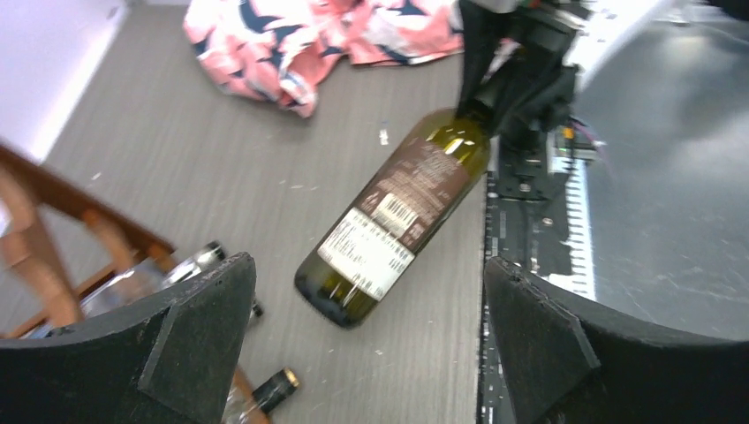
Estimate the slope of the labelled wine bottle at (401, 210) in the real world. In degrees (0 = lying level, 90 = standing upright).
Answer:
11°
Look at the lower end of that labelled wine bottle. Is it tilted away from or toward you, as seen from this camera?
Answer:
Toward me
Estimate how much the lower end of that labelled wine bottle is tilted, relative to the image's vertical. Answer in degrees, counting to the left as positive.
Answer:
38
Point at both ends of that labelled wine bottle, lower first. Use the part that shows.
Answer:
(321, 312) and (484, 105)
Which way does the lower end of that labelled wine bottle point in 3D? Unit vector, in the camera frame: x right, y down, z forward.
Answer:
[-0.62, 0.78, -0.09]
